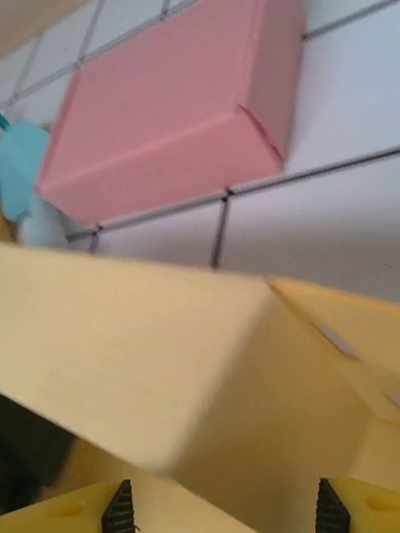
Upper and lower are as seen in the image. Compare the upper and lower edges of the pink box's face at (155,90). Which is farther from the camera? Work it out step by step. Normal (right, down, forward): [-0.58, -0.45, -0.68]
Result: upper
